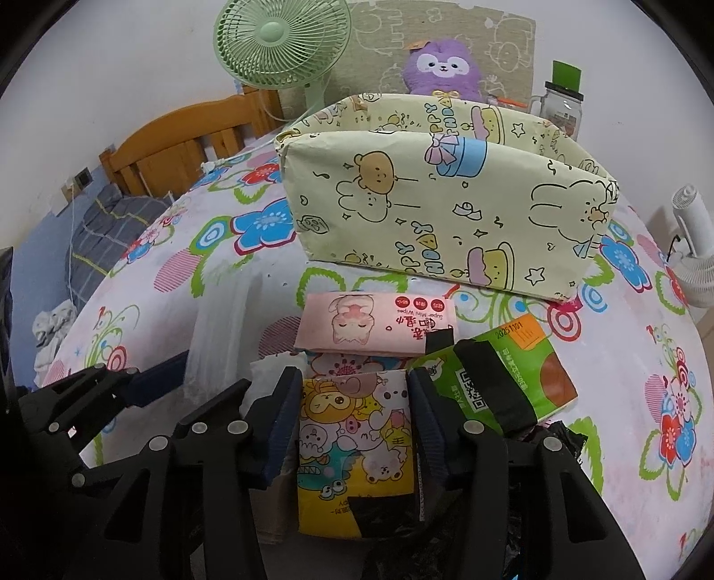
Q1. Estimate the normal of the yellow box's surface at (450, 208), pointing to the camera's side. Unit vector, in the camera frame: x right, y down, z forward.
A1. [-0.27, 0.75, -0.60]

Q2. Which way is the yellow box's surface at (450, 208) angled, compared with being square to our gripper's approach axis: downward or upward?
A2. down

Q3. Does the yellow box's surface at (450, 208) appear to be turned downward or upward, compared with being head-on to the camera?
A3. down

